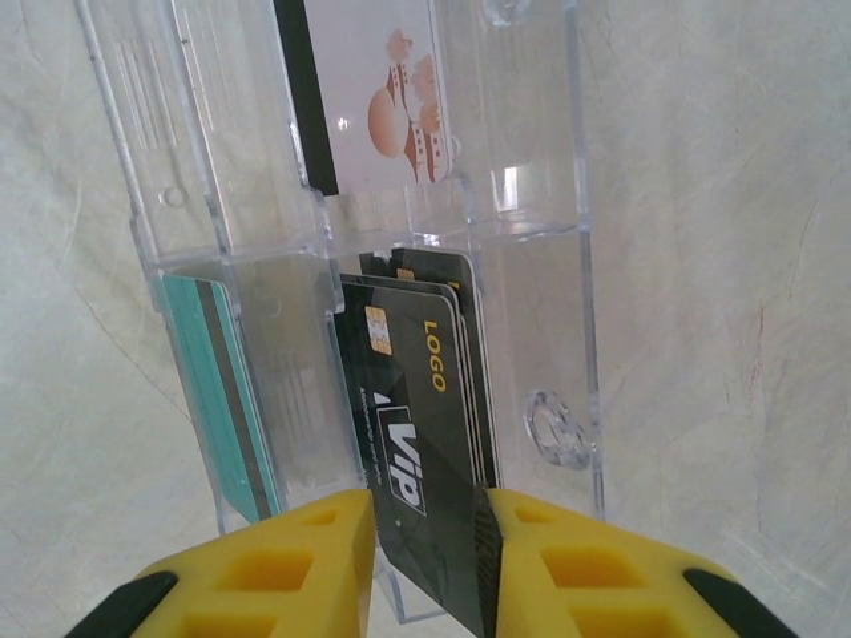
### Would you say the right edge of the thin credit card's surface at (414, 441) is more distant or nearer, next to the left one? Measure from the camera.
nearer

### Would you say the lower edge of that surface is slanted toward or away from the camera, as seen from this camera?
away from the camera

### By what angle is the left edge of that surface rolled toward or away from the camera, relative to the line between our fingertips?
51 deg away from the camera

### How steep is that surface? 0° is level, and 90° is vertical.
64 deg

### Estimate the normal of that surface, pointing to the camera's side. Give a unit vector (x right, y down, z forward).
[-0.77, 0.23, -0.59]

